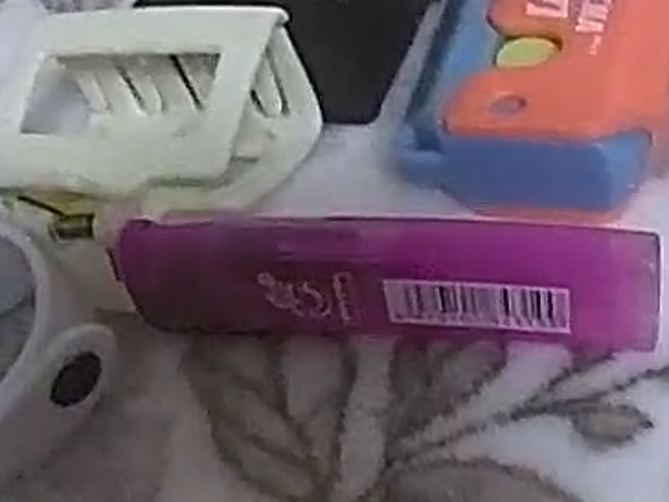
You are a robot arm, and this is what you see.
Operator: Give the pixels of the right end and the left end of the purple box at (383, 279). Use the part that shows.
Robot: (661, 293) and (105, 282)
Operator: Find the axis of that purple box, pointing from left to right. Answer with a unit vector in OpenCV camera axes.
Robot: x=0.94, y=0.00, z=-0.34
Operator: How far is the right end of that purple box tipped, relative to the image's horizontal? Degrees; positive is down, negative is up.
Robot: 1
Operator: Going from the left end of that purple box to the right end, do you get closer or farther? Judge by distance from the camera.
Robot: closer
